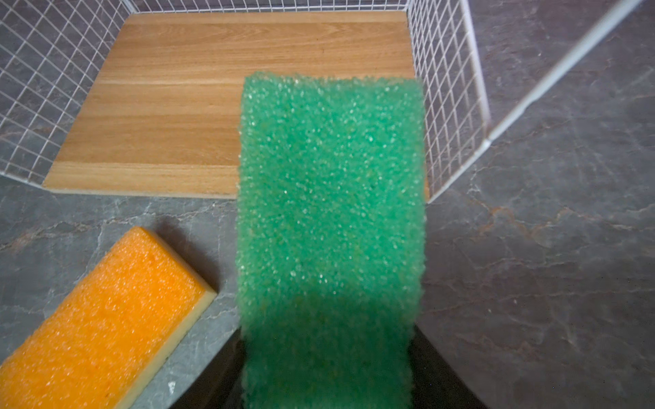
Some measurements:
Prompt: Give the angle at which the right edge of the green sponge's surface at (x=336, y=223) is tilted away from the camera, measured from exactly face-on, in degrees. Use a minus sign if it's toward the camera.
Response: 0

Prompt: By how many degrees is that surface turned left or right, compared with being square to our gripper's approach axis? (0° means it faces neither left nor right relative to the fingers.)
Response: left by 5 deg

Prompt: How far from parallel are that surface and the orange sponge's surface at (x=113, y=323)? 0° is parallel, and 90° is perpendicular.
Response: 16 deg

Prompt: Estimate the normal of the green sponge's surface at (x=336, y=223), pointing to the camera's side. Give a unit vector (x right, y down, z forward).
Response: (-0.04, -0.05, -1.00)

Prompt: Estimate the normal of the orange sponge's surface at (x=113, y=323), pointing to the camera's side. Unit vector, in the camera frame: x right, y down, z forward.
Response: (-0.02, -0.32, -0.95)

